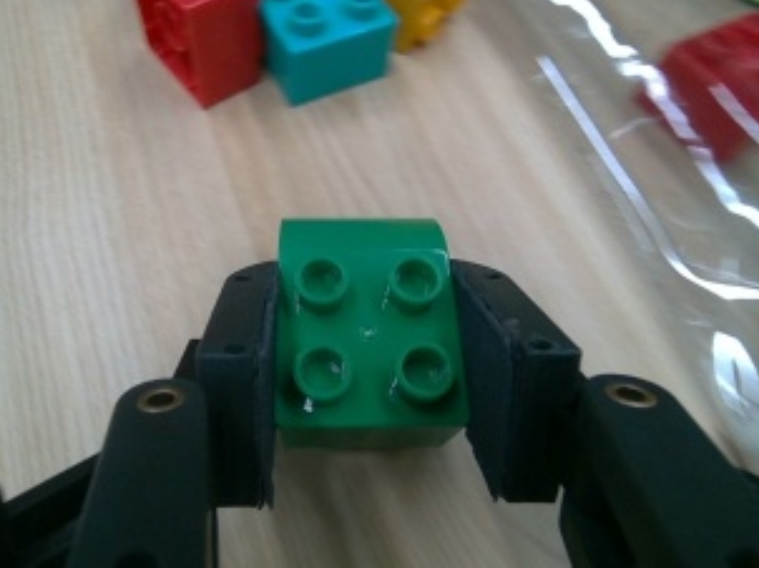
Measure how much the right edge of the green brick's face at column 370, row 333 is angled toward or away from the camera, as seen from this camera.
6° away
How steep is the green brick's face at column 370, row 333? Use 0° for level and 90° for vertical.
2°
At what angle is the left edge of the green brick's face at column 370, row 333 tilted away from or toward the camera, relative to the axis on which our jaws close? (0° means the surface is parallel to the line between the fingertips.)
0°
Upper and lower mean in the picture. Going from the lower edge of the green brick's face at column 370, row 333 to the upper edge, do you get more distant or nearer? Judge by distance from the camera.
more distant
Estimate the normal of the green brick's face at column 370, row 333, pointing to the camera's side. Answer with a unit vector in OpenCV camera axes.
x=0.11, y=-0.44, z=-0.89
